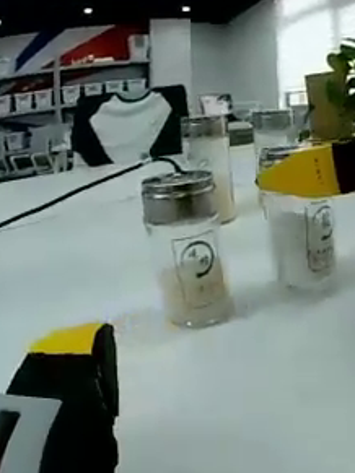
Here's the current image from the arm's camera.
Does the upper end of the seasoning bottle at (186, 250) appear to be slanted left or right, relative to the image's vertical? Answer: Left.
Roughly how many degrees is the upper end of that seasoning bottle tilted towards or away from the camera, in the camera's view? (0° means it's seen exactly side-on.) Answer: 18 deg towards.
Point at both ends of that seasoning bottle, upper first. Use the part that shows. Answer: (175, 173) and (200, 326)
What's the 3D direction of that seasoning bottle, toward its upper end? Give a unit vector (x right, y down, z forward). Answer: (-0.14, -0.96, -0.26)
